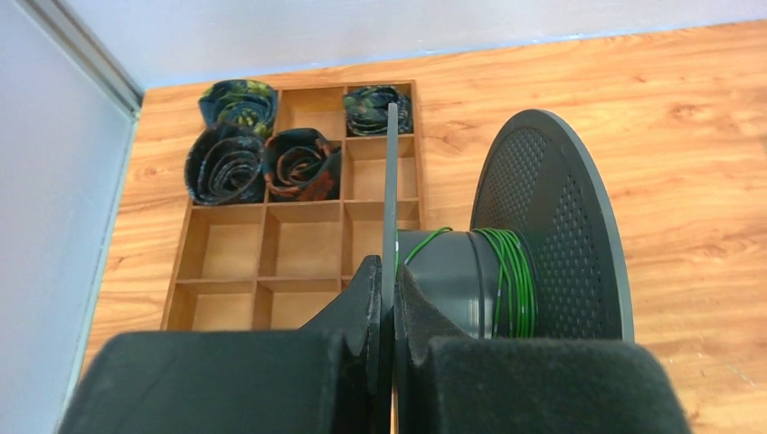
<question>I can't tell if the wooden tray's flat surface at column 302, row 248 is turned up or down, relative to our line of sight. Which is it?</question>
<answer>Up.</answer>
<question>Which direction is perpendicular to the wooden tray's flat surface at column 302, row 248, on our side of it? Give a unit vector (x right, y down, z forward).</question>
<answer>[-0.06, -0.44, -0.90]</answer>
